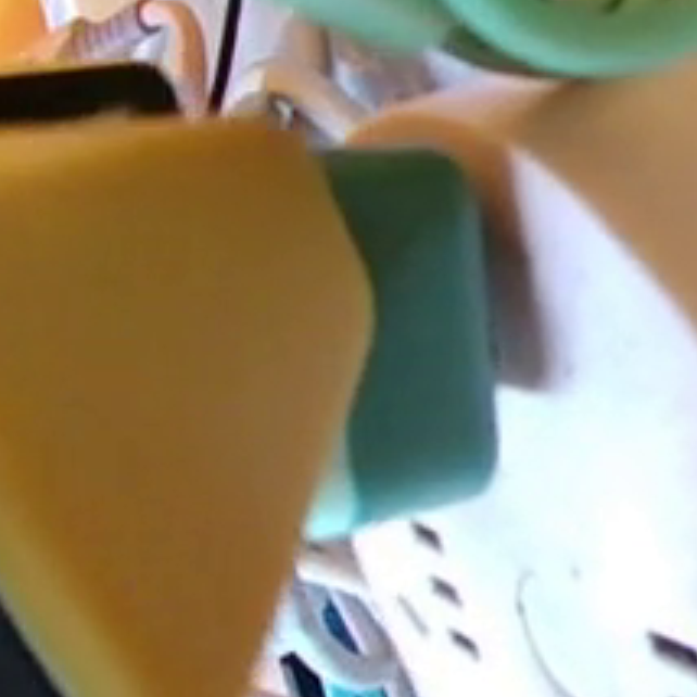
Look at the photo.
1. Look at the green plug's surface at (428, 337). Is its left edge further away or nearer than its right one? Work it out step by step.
Normal (right, down, forward): x=0.53, y=0.30, z=-0.79
Result: Nearer.
